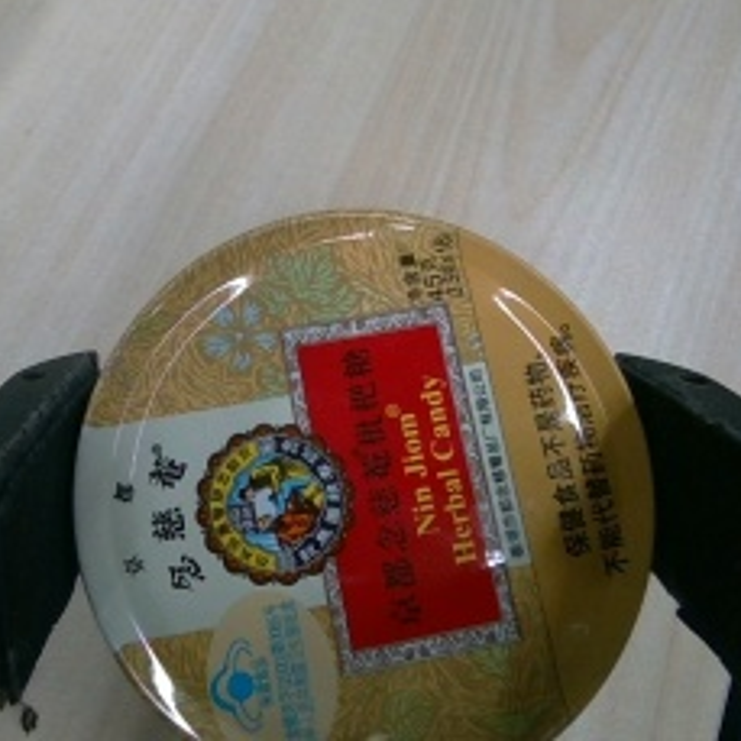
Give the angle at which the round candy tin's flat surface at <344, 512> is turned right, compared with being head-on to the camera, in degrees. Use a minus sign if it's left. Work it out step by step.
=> Normal (right, down, forward): [0.14, -0.08, -0.99]
Result: 6
